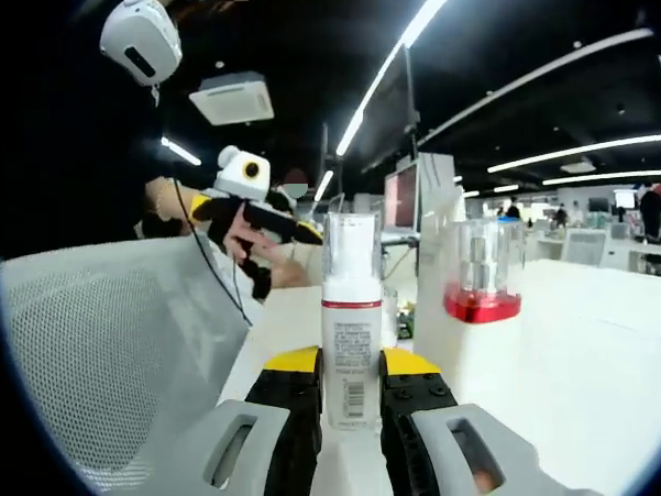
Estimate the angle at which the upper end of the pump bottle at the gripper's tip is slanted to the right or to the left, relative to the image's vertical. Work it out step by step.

Ends: upper (x=352, y=211); lower (x=352, y=431)
Result: 0°

